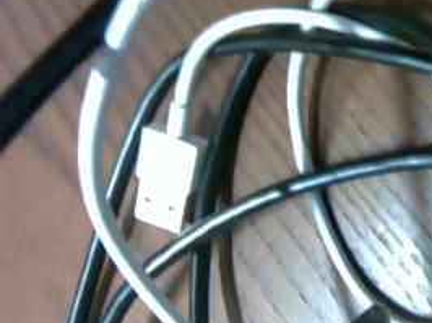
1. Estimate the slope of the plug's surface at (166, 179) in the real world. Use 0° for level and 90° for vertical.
13 deg
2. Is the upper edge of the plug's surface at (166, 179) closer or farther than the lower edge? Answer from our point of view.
closer
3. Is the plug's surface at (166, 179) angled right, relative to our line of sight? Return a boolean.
false
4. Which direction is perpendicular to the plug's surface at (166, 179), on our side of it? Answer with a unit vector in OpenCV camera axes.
(-0.65, 0.22, -0.72)
